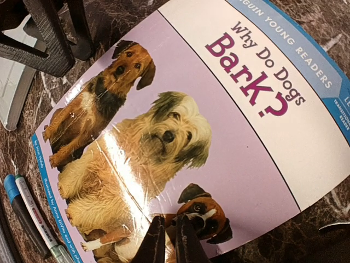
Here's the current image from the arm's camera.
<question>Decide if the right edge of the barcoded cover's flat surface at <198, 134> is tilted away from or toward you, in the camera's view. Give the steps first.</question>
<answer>Normal (right, down, forward): x=-0.33, y=-0.12, z=-0.94
Result: Toward me.</answer>
